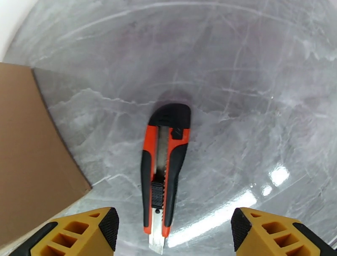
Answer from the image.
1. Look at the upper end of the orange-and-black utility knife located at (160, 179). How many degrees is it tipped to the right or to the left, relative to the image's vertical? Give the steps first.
Ends: upper (168, 102); lower (154, 253)
Result: 5° right
